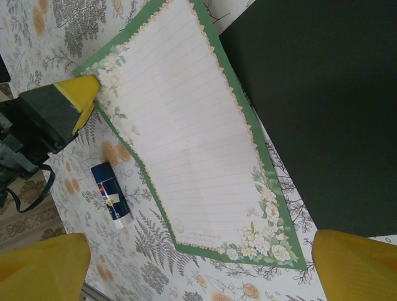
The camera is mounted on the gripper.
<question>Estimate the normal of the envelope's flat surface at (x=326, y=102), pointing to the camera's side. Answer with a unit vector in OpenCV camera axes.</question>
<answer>(-0.63, 0.29, -0.72)</answer>
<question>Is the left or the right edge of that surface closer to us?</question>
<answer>The right edge</answer>
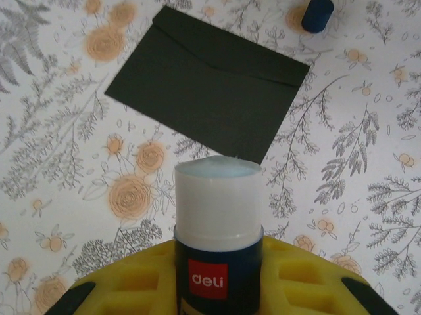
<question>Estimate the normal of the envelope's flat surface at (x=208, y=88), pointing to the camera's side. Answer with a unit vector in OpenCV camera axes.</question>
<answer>(-0.06, -0.24, -0.97)</answer>
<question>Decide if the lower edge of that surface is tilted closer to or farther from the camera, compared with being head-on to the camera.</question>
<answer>Closer to the camera</answer>
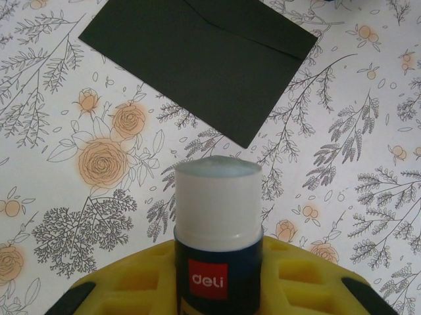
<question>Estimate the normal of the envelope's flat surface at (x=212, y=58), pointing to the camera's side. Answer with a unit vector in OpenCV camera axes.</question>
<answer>(0.05, -0.11, -0.99)</answer>
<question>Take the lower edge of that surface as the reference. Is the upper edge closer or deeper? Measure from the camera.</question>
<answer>Deeper</answer>
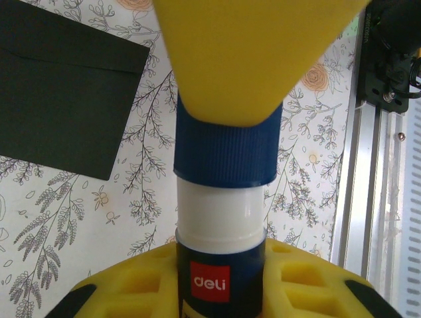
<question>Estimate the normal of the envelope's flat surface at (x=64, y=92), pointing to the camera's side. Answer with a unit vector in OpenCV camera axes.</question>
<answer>(0.29, -0.17, -0.94)</answer>
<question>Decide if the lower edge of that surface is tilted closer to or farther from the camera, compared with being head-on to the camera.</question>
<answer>Closer to the camera</answer>
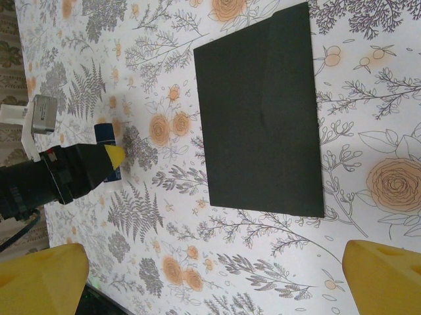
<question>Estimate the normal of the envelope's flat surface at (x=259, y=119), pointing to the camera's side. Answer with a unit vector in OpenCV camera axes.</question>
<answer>(-0.64, 0.12, -0.76)</answer>
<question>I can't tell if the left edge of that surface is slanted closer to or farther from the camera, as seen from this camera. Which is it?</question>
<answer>Farther from the camera</answer>
